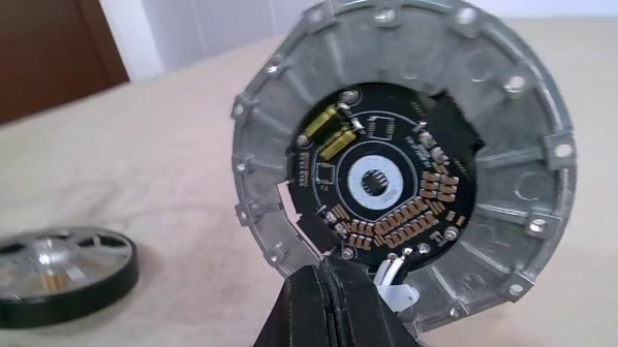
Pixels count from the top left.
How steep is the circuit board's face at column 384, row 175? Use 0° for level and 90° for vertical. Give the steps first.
Normal (right, down, forward): [-0.40, 0.26, -0.88]
Up: [-0.11, -0.87, -0.47]
Result: 76°
